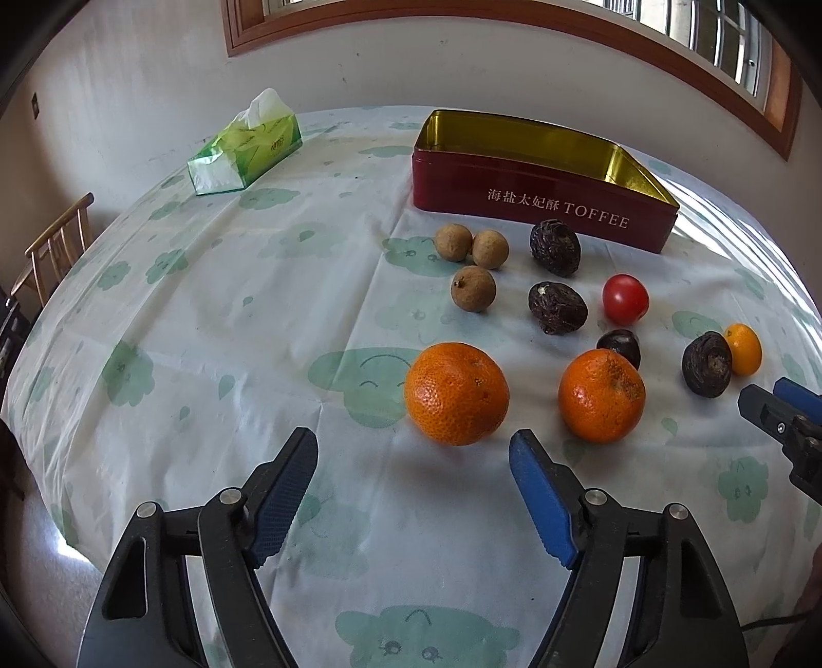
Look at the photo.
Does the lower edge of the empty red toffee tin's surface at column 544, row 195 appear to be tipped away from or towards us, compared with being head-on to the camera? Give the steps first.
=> Normal (right, down, forward): x=-0.15, y=0.76, z=-0.63
Result: Away from us.
